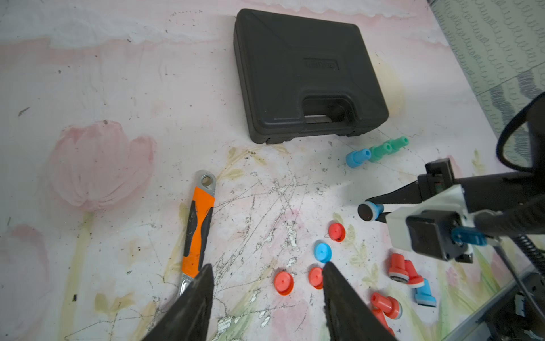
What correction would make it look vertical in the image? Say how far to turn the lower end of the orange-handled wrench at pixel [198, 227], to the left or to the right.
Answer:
Turn it 10° right
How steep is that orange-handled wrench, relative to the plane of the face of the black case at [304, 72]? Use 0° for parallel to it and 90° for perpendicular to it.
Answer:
1°
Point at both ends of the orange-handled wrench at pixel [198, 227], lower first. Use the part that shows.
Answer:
[186, 294] and [207, 171]
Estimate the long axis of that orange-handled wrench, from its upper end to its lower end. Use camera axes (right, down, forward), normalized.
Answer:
x=-0.07, y=0.96, z=-0.29
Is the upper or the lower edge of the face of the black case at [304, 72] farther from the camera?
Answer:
Upper
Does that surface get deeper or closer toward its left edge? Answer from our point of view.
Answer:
Closer
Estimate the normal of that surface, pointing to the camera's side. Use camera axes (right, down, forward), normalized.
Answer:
x=0.30, y=-0.24, z=-0.92
